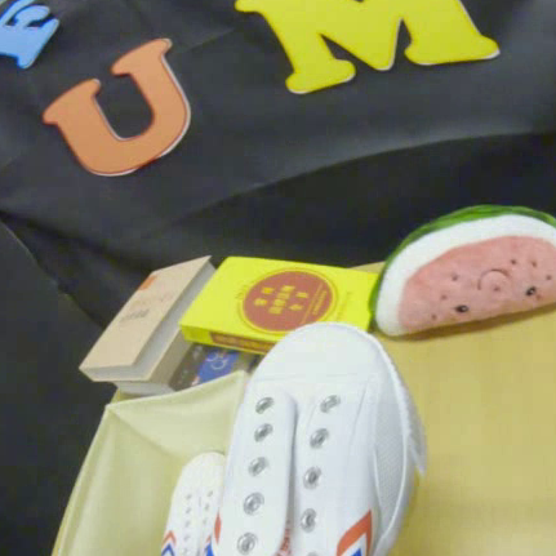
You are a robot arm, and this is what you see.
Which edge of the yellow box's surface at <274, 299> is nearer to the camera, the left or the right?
Right.
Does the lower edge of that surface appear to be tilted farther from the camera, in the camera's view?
No.
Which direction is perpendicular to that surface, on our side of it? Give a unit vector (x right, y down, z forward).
[-0.14, -0.73, -0.67]
